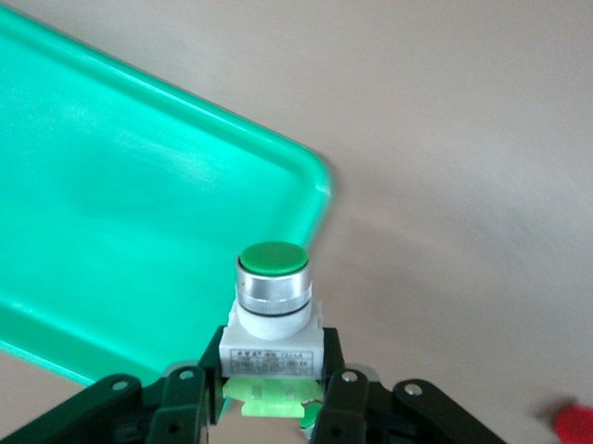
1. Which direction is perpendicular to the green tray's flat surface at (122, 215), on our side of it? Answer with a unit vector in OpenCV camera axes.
[-0.08, 0.26, -0.96]
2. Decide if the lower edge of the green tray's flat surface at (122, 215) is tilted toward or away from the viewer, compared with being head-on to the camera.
Away
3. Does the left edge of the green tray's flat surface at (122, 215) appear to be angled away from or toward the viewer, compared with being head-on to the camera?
Away
